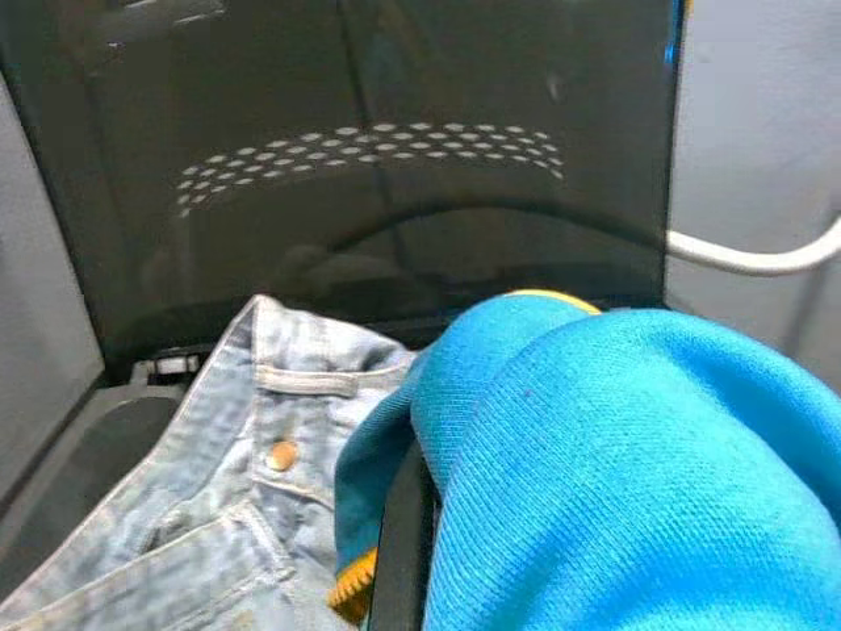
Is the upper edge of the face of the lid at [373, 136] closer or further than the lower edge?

Closer.

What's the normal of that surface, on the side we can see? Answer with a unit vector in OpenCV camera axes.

[0.09, 0.51, -0.86]

